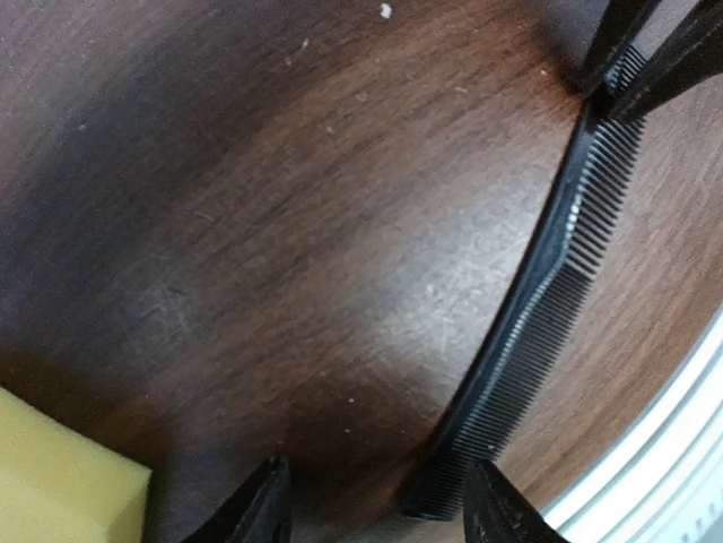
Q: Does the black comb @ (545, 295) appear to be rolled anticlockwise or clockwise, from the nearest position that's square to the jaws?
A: Clockwise.
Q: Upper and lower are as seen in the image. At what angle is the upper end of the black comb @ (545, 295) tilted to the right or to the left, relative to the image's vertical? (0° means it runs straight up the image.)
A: 25° to the right.
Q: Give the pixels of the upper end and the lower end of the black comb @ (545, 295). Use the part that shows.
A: (633, 49) and (413, 518)
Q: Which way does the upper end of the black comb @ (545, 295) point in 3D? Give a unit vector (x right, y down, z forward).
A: x=0.45, y=-0.89, z=-0.03
